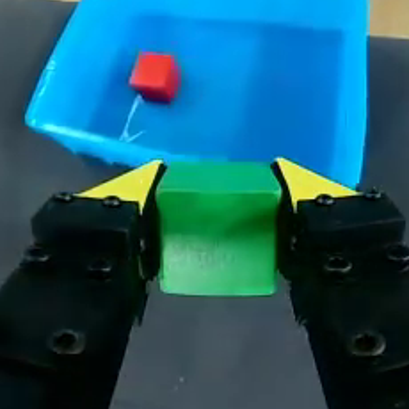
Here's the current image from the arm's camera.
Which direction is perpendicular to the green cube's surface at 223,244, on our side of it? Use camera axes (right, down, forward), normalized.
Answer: [-0.04, 0.26, -0.96]
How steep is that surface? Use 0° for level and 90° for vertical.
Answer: 28 degrees
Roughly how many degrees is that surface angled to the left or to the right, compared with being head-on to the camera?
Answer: 0 degrees
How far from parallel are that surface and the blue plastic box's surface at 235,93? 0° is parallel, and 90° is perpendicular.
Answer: 27 degrees
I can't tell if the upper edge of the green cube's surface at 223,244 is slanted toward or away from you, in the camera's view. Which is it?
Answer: toward me
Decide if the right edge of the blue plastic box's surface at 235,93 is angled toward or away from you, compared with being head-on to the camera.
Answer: toward me
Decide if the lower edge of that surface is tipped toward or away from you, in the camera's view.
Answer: toward me
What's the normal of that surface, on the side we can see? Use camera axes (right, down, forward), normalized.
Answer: [-0.21, -0.17, -0.96]
